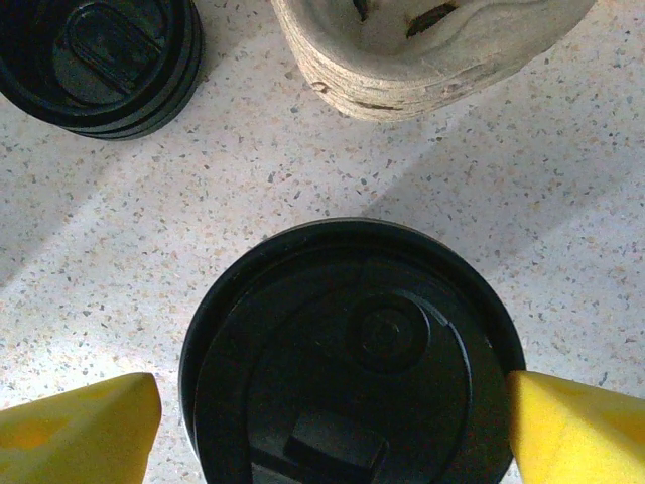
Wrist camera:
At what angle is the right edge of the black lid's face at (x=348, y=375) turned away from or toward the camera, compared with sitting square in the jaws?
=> 2 degrees toward
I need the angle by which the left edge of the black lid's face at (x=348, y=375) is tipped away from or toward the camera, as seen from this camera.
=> 0 degrees
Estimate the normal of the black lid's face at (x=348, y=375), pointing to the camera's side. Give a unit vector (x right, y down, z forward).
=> x=-0.06, y=0.04, z=-1.00
